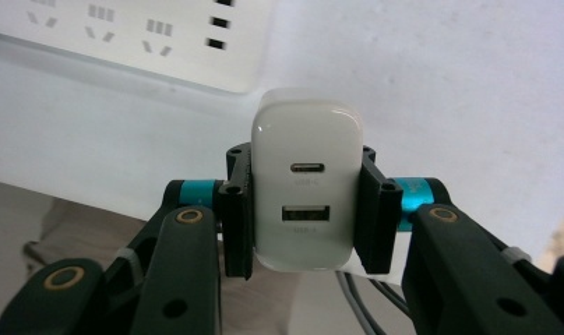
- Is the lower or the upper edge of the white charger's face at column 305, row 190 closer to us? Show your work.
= Normal (right, down, forward): [0.02, 0.26, -0.96]
Result: Upper.
